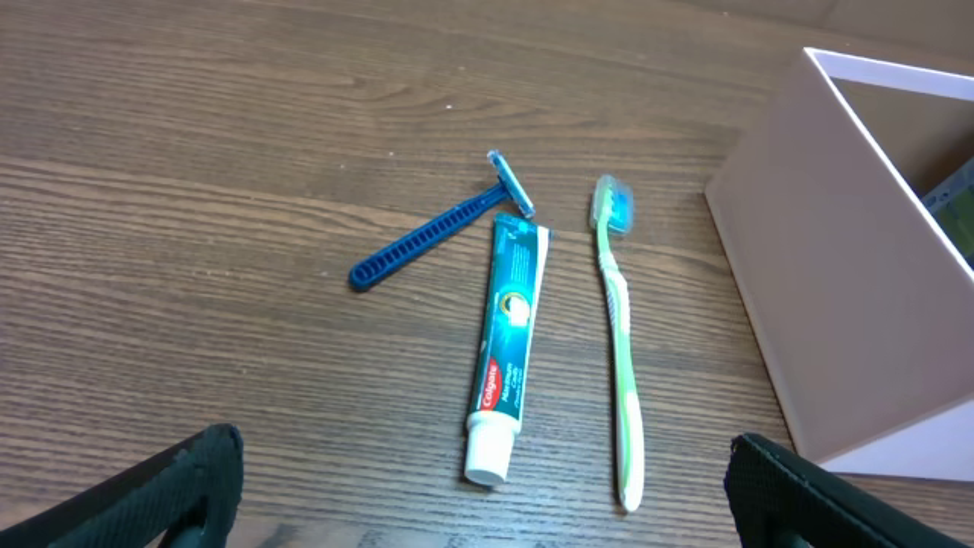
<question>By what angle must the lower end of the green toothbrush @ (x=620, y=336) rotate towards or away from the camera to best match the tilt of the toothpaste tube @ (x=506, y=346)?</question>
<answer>Turn it 4 degrees towards the camera.</answer>
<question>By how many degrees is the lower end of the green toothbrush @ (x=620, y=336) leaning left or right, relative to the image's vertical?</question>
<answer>5 degrees right.</answer>
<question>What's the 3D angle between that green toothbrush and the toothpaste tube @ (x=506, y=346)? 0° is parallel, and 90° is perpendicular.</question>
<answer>5 degrees.</answer>
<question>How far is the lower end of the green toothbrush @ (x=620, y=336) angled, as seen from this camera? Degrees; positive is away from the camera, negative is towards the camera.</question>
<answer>-35</answer>
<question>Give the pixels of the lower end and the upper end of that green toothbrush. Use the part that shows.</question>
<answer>(x=636, y=511) and (x=605, y=175)</answer>
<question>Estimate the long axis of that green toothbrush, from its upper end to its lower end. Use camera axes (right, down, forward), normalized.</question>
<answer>[-0.08, 0.78, -0.62]</answer>
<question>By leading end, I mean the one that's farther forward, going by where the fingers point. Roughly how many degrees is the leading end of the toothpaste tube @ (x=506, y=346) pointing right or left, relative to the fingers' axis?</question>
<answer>9 degrees right.</answer>
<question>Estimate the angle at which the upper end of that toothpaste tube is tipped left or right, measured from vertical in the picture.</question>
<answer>9 degrees right.</answer>
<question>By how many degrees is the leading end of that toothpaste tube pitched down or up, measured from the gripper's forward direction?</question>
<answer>22 degrees up.</answer>
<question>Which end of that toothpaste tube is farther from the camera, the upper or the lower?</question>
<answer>The upper end.</answer>
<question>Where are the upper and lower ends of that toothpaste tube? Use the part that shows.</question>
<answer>(x=526, y=216) and (x=484, y=484)</answer>
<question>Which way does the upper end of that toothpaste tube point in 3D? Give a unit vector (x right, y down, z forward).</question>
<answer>[0.15, -0.73, 0.66]</answer>
